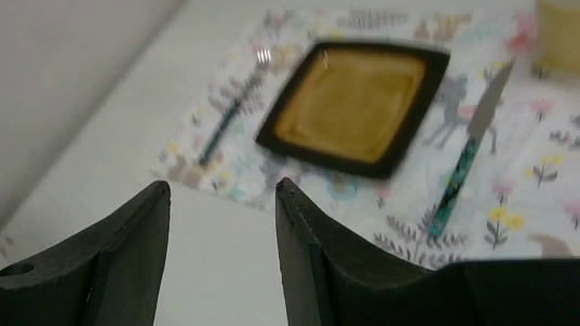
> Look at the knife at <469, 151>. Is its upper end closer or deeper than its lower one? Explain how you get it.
Ends: upper <506, 59>; lower <432, 237>
Axis, lower to upper (right, down, forward): (0.48, -0.81, 0.34)
Result: deeper
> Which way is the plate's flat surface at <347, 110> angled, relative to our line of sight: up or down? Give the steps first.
Normal (right, down, forward): (-0.36, -0.53, -0.77)
Result: up
